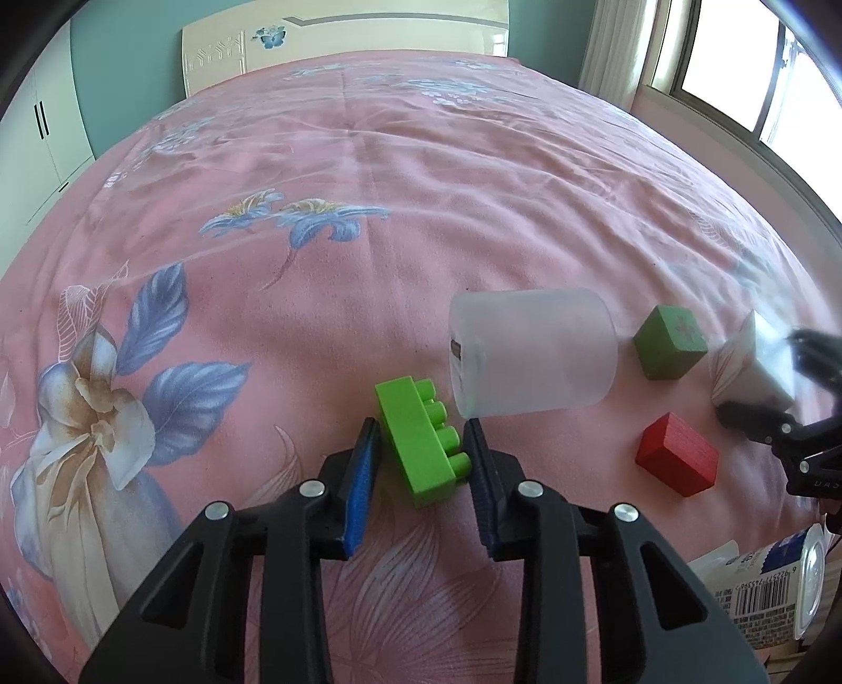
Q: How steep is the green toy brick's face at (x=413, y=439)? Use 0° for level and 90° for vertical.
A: 9 degrees
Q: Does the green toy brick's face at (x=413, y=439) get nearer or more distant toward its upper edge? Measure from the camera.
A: more distant
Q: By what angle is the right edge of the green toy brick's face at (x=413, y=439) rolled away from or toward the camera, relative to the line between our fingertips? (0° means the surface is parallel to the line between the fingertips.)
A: toward by 4 degrees
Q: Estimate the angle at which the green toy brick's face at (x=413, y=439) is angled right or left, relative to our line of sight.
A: left by 5 degrees
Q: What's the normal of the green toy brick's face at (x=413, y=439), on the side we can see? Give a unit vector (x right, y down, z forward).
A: x=-0.07, y=-0.63, z=-0.77
